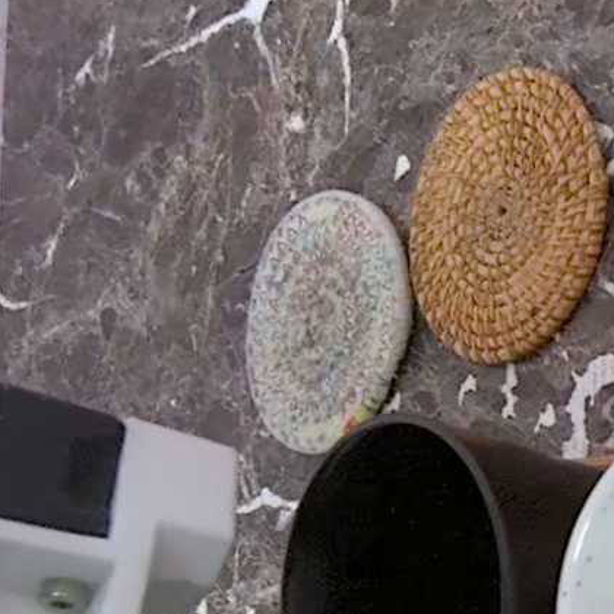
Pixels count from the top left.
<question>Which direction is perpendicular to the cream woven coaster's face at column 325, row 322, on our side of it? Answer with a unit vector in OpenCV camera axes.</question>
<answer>x=-0.85, y=-0.19, z=-0.49</answer>
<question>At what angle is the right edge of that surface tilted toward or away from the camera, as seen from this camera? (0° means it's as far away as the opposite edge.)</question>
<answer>Toward the camera by 59 degrees.</answer>
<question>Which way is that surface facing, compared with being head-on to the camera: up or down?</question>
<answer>Up.</answer>
